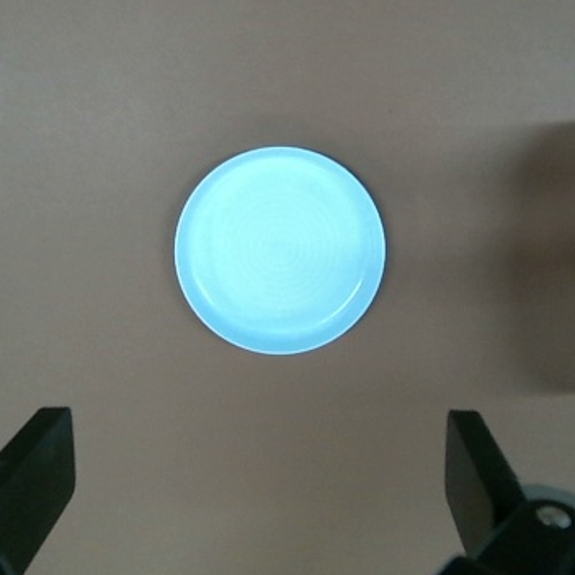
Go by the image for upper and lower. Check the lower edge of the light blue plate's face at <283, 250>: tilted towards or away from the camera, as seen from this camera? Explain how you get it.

Normal (right, down, forward): (-0.01, 0.24, -0.97)
Result: away from the camera

